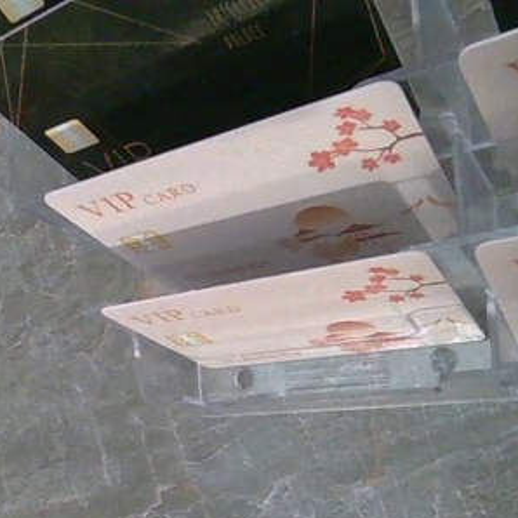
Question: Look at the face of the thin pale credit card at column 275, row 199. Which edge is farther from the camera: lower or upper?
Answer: Lower.

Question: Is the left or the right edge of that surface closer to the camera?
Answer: Right.

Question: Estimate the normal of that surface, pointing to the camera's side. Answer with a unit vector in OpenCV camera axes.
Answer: [-0.09, 0.88, -0.47]

